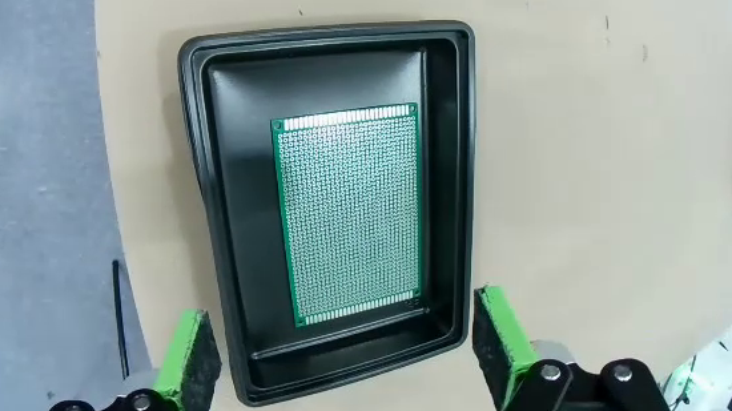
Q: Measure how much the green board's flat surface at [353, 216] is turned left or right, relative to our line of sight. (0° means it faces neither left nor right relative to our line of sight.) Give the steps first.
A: Normal (right, down, forward): (0.40, 0.32, -0.86)
Result: 24 deg right
